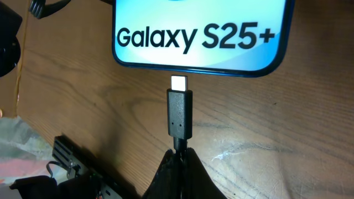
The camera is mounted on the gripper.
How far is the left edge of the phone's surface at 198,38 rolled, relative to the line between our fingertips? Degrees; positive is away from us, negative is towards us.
24
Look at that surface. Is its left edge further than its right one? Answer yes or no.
yes
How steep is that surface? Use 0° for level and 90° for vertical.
10°
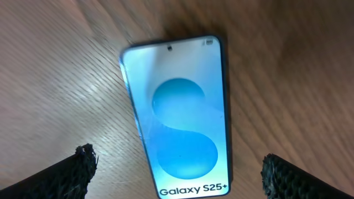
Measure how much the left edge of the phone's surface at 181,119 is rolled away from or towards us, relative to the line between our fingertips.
towards us by 1°
